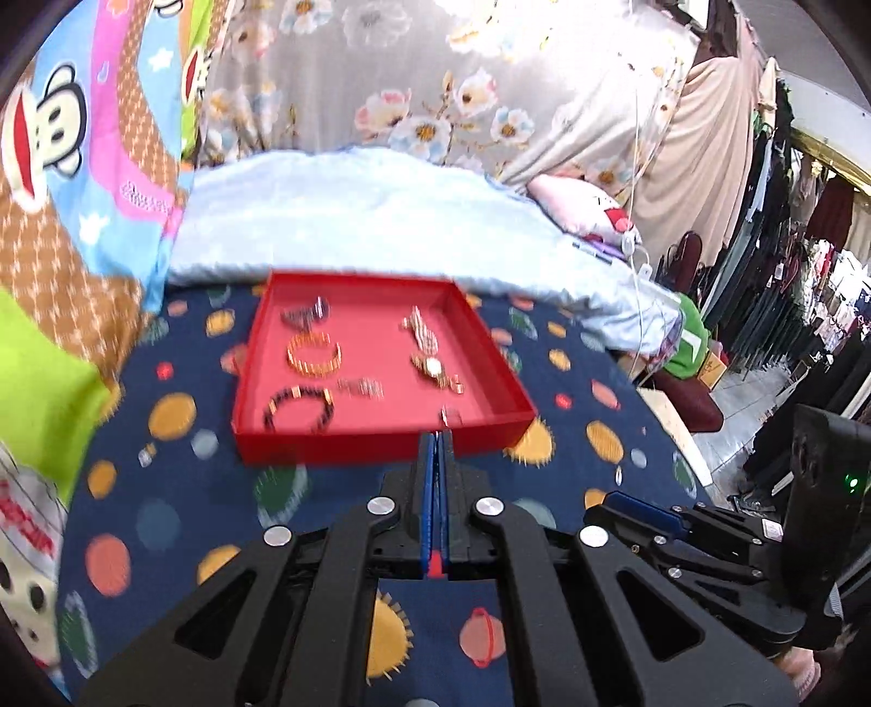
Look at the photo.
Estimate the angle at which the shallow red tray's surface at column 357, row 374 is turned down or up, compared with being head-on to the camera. 46° up.
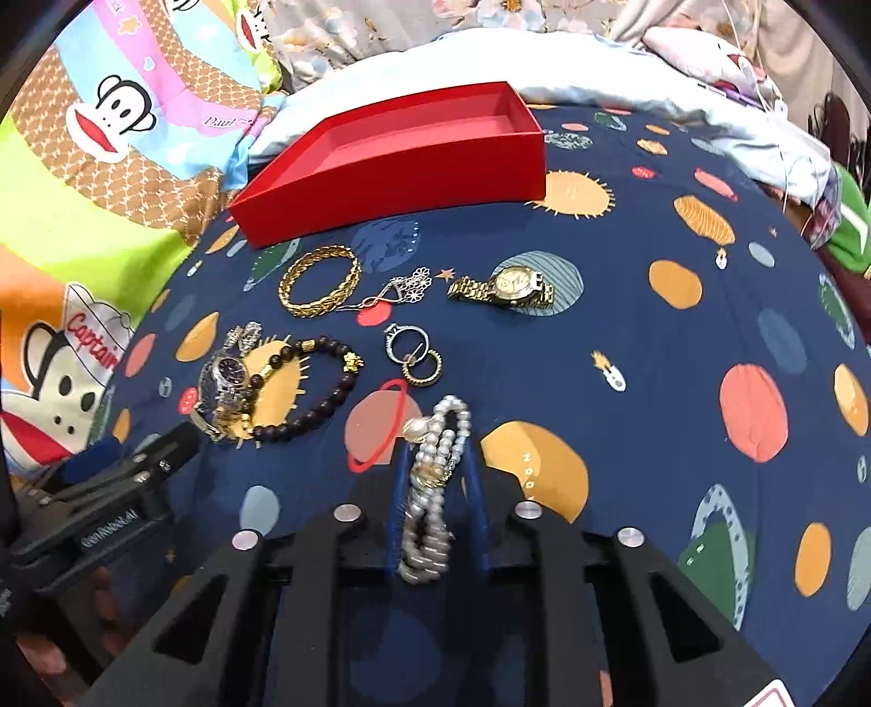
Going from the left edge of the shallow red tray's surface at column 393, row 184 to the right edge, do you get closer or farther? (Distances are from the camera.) Closer.
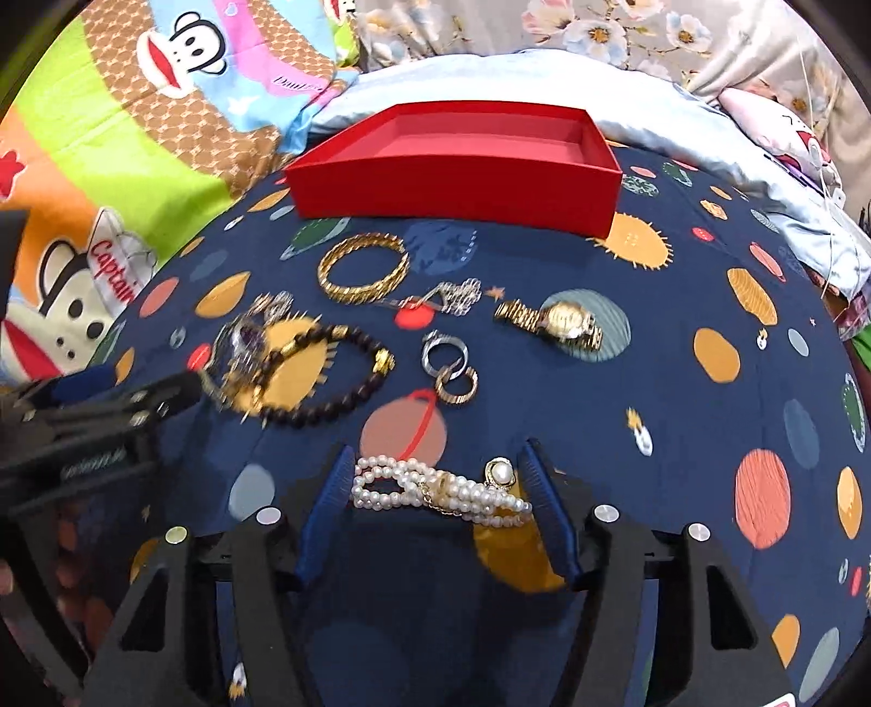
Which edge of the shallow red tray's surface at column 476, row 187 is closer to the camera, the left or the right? The right edge.
